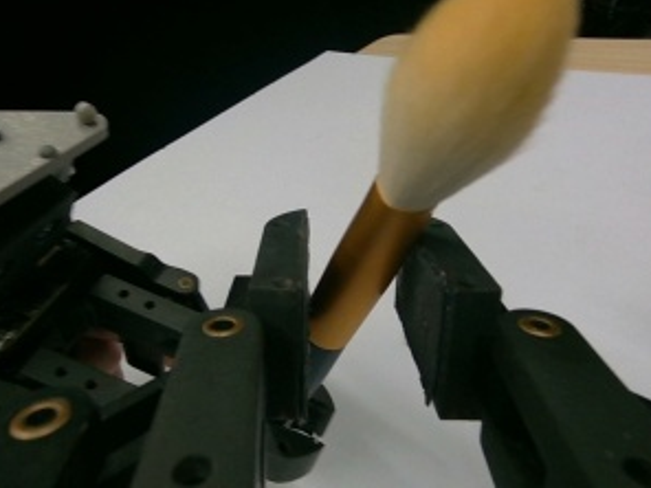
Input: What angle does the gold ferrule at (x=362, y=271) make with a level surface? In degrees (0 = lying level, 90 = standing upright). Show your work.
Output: Ends: upper (x=408, y=198); lower (x=316, y=344)
Axis, lower to upper (right, down, forward): [0.42, -0.75, -0.51]
Up: [-0.30, -0.74, -0.60]
Result: 47 deg
